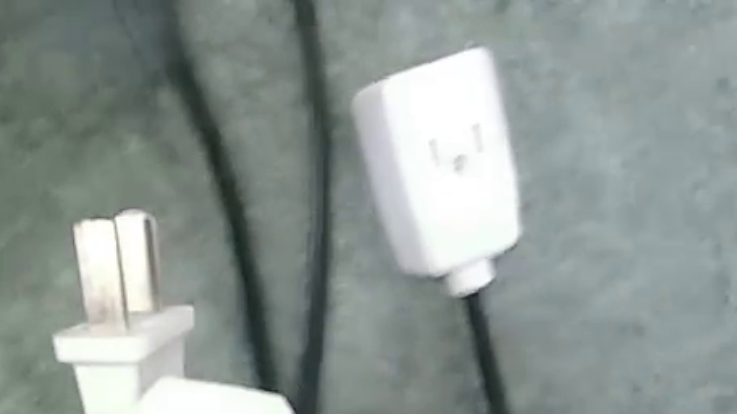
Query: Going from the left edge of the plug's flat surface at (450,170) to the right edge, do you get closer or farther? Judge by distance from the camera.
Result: Farther
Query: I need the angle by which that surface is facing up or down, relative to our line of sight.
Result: 8 degrees up
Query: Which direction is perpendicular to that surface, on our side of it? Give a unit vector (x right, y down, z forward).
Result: [0.40, -0.08, -0.91]
